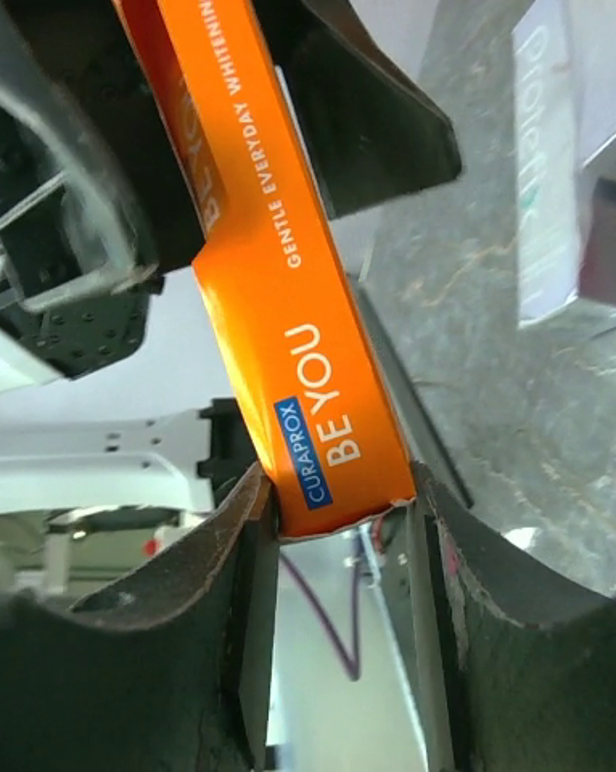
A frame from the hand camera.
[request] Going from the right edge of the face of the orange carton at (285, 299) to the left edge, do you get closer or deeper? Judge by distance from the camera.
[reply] deeper
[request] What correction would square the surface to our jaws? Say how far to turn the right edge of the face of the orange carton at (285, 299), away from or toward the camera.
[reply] turn it 7° away from the camera
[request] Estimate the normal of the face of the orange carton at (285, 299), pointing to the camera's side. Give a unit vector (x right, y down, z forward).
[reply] [-0.19, -0.04, -0.98]
